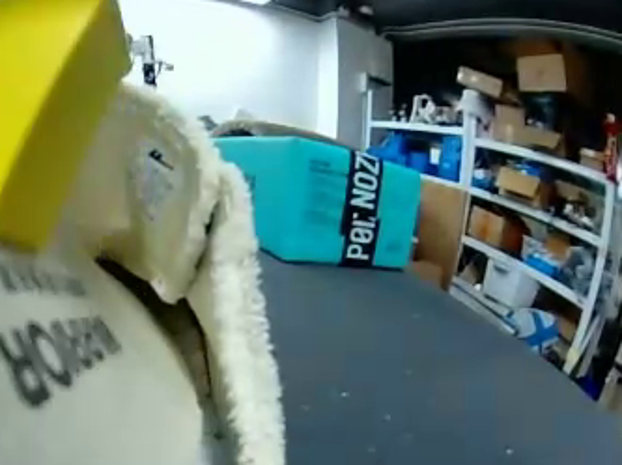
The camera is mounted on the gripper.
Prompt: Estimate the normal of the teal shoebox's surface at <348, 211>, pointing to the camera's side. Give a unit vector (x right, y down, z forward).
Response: (0.55, 0.23, -0.80)

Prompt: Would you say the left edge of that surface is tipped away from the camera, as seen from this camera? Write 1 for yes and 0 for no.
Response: 0

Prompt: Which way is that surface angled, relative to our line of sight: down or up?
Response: down

